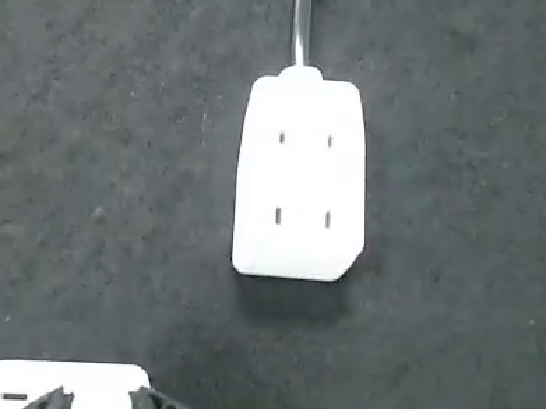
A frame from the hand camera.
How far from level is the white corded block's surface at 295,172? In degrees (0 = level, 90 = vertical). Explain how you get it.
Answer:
Normal (right, down, forward): [0.12, -0.42, -0.90]
Up: [0.12, -0.39, -0.91]
Result: 2°
